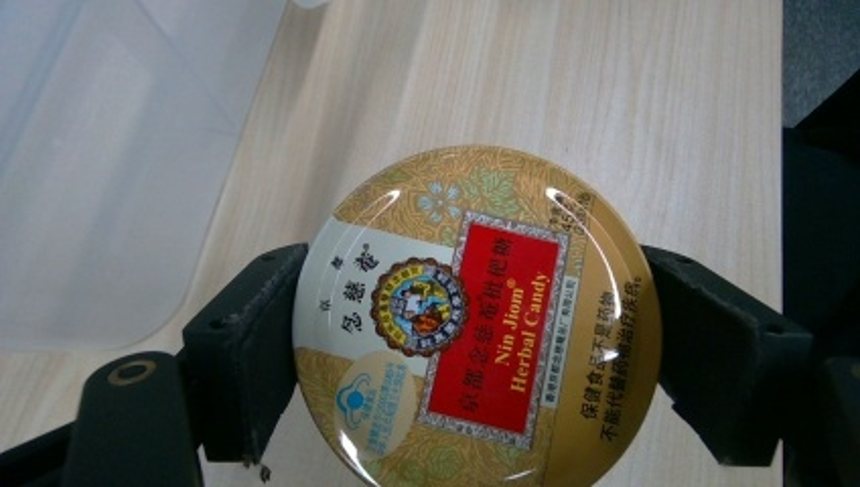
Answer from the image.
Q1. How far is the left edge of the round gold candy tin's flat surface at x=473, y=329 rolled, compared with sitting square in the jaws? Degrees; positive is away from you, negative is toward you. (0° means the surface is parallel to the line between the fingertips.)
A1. 1

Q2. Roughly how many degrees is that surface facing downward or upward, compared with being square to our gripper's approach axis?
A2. Up by 25 degrees

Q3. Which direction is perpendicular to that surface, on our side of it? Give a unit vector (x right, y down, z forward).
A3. (-0.02, -0.13, -0.99)

